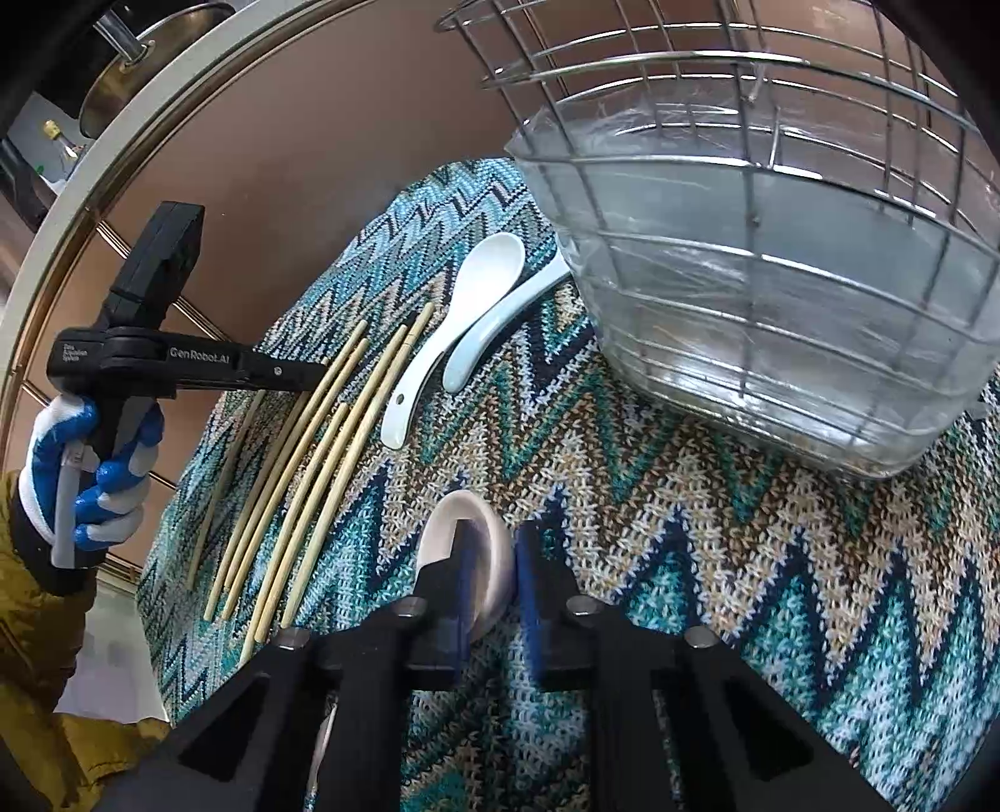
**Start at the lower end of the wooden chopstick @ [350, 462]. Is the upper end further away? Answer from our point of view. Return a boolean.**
True

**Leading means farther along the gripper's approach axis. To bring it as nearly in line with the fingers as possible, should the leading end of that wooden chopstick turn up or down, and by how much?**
Turn it down by 51°.

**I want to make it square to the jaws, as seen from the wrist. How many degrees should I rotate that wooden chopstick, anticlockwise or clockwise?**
Turn it anticlockwise by 22°.

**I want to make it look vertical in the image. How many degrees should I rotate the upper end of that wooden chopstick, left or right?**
Turn it left by 24°.

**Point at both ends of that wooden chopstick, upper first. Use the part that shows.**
[432, 302] and [285, 628]

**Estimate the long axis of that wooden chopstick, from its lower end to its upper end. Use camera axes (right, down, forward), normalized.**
[0.30, -0.83, 0.47]

